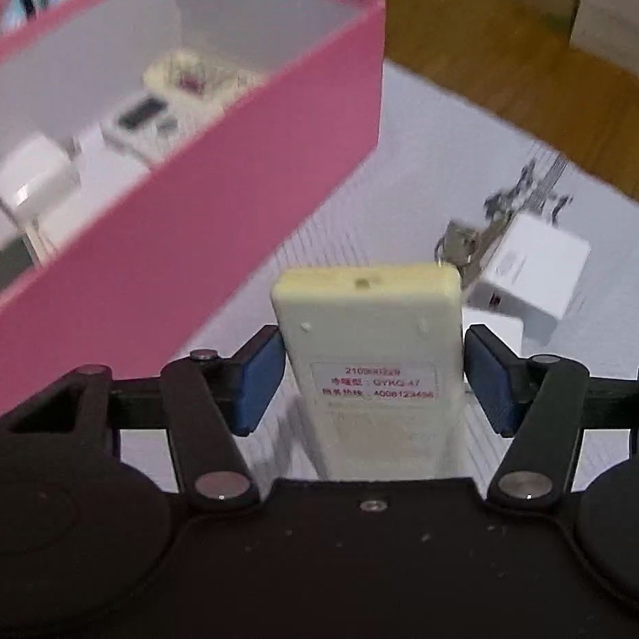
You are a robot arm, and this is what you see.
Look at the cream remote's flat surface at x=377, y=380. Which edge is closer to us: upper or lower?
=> Upper.
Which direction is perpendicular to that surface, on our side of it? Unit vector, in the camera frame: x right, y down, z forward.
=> x=-0.18, y=0.60, z=-0.78
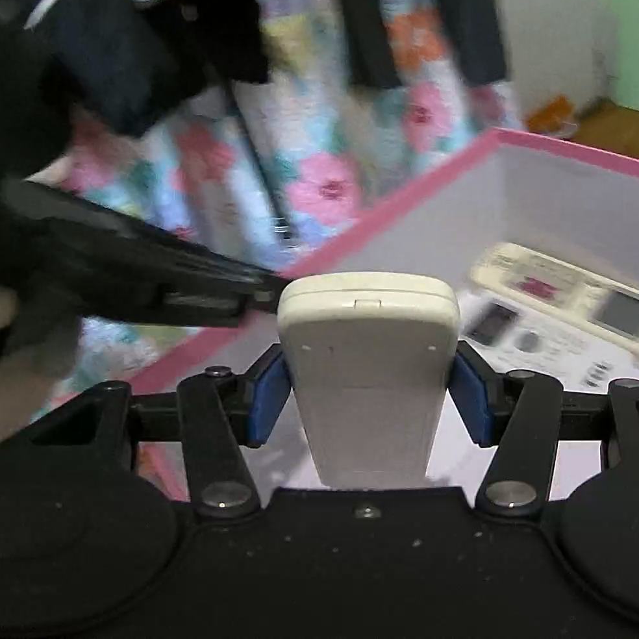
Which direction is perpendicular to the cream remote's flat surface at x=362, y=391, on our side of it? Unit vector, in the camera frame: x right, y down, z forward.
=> x=-0.11, y=0.67, z=-0.73
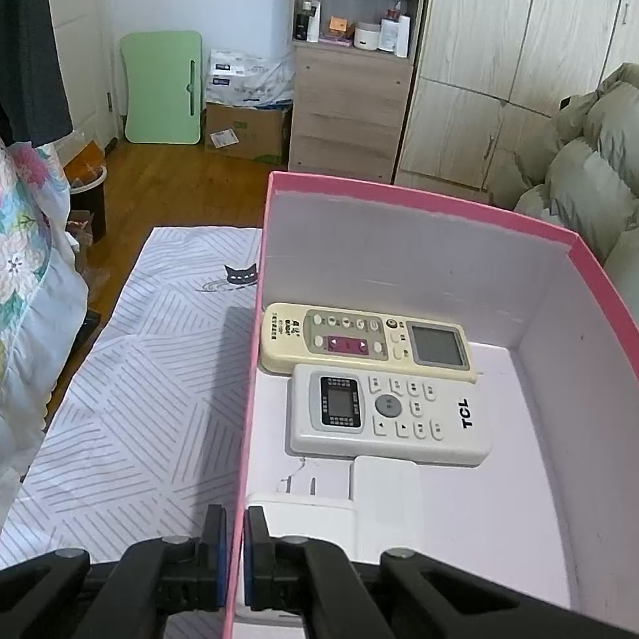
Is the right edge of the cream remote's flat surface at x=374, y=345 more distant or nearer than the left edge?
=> More distant.
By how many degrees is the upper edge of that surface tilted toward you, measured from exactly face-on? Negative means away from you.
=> -44
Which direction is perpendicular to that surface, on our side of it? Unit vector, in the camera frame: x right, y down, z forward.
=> x=0.18, y=-0.71, z=-0.68
